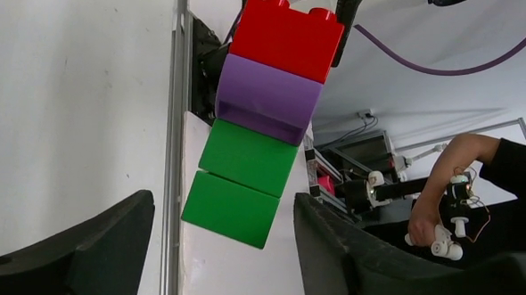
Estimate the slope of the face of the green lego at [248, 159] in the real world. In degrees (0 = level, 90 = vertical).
66 deg
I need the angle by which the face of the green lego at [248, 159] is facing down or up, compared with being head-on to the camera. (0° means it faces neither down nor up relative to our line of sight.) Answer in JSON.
{"direction": "down", "degrees": 1}
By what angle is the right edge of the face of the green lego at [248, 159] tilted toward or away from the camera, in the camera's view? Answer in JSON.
{"direction": "toward", "degrees": 3}
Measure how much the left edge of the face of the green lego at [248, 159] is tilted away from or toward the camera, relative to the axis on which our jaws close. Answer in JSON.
{"direction": "away", "degrees": 5}
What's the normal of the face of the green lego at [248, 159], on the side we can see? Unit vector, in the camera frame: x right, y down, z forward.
(-0.01, -0.01, -1.00)
